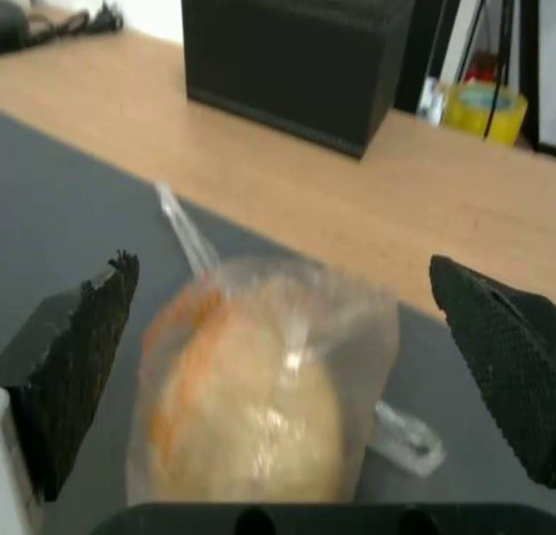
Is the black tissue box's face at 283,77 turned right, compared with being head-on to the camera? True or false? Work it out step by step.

Normal (right, down, forward): (-0.41, 0.61, -0.68)
Result: False

